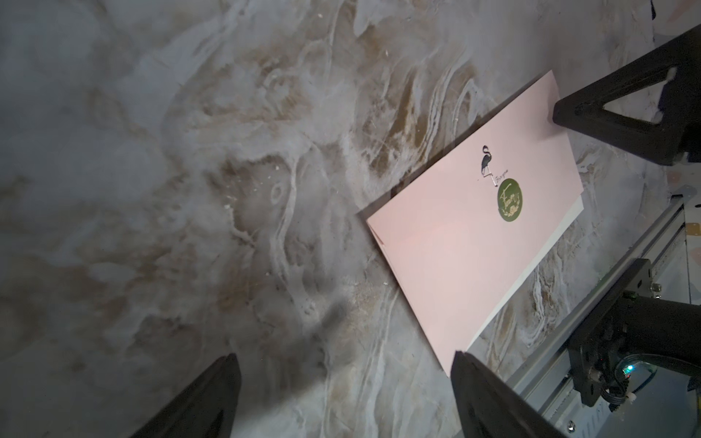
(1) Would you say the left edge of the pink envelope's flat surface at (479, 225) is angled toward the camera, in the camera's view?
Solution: Yes
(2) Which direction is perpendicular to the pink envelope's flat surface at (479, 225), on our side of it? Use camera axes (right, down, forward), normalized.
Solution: x=0.47, y=-0.02, z=-0.88
